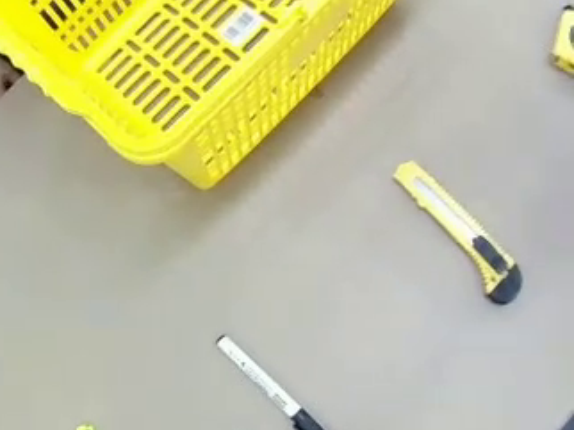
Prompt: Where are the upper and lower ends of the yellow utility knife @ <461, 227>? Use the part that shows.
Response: <401, 164> and <518, 293>

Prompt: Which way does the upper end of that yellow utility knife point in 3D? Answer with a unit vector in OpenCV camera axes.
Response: x=-0.66, y=-0.69, z=0.30

